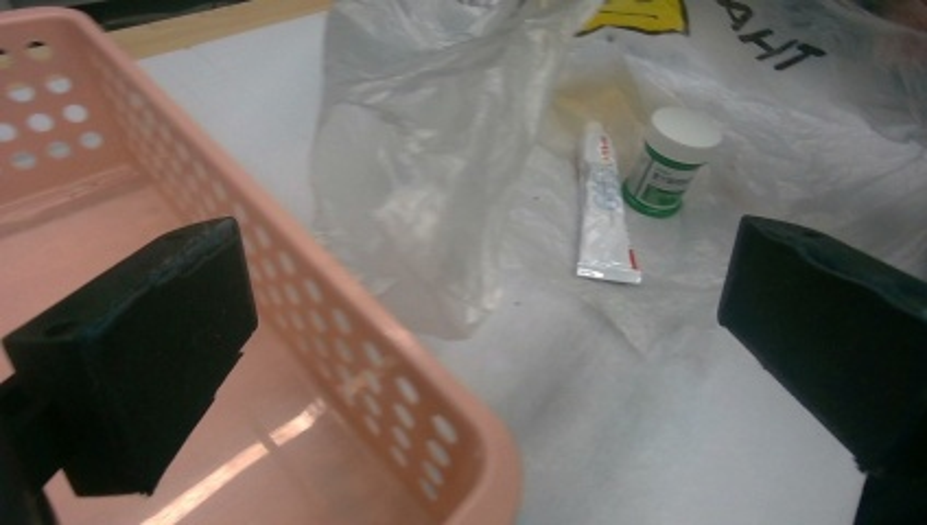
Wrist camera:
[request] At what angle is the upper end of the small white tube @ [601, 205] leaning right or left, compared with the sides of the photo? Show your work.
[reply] Ends: upper [594, 122]; lower [608, 286]
Result: 5 degrees left.
